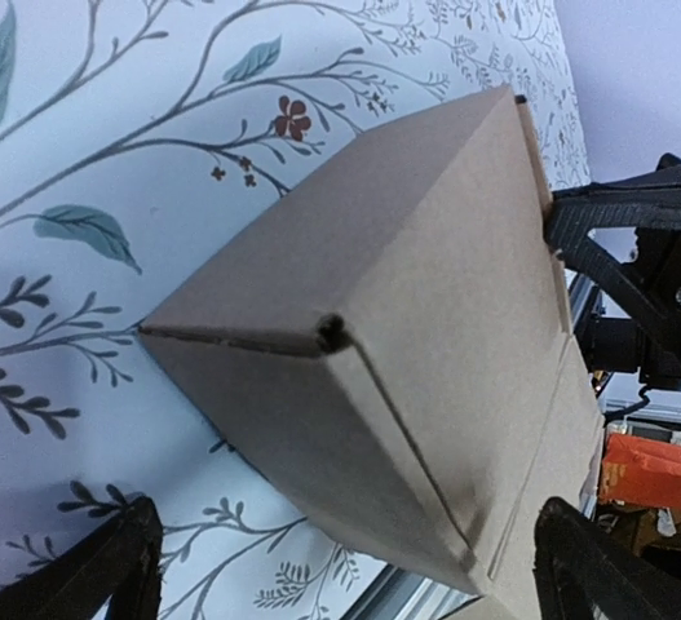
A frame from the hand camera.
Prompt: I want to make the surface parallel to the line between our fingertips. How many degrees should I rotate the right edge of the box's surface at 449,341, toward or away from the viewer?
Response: Turn it toward the viewer by 50 degrees.

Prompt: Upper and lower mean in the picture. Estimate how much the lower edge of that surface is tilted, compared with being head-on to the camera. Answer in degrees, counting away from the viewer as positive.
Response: 0

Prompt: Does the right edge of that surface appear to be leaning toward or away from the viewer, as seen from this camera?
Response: Away.

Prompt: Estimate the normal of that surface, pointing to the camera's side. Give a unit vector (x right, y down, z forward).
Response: [0.75, -0.04, -0.66]

